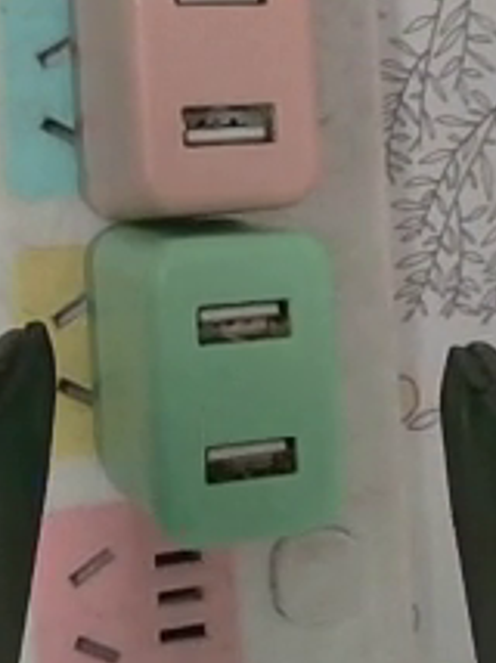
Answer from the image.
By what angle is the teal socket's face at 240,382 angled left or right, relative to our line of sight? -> 17 deg right
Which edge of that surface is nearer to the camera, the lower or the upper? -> upper
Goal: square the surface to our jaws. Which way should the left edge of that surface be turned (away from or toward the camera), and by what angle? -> turn it 17 deg away from the camera
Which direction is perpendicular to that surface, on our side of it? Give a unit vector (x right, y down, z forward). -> [0.29, 0.12, -0.95]
